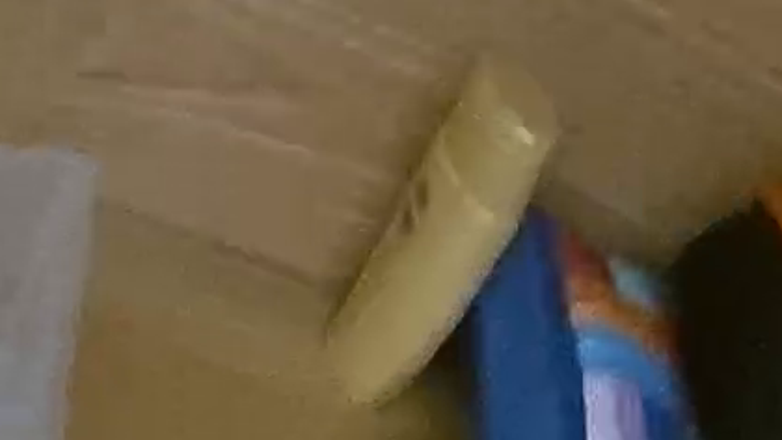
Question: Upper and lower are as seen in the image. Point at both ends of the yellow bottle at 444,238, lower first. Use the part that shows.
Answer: 348,396 and 528,74

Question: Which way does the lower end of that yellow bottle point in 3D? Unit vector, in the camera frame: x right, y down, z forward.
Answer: [-0.43, 0.74, 0.51]

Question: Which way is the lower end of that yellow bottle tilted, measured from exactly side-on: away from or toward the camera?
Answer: away

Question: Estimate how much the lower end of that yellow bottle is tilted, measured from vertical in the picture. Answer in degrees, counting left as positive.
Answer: 29

